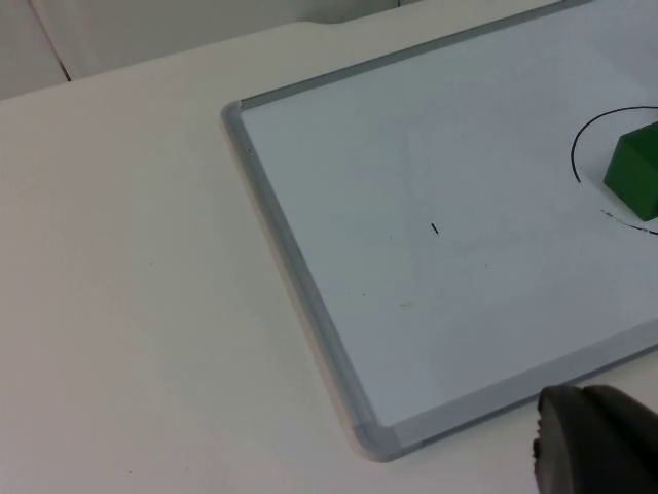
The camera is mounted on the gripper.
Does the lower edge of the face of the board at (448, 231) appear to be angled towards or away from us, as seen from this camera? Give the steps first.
Normal (right, down, forward): [-0.11, -0.65, -0.75]
Result: towards
